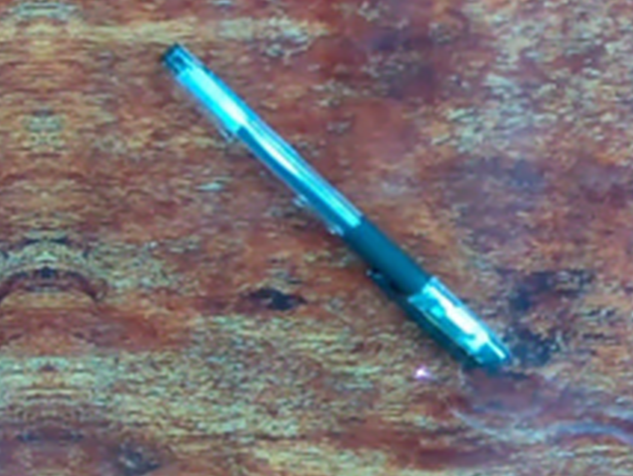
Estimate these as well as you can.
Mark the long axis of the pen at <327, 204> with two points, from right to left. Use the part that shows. <498, 369> and <169, 52>
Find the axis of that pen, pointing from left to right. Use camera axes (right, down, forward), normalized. (0.68, 0.70, 0.23)
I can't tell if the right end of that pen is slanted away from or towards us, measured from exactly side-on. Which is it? away from us
